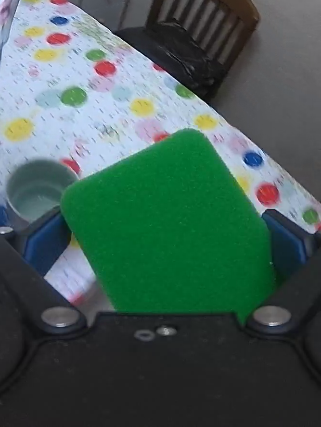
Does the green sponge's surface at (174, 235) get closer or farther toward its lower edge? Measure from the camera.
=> Closer.
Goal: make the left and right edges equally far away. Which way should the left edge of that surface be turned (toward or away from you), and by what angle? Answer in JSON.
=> {"turn": "away", "degrees": 4}
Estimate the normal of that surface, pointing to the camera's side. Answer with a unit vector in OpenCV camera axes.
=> (0.04, -0.20, -0.98)
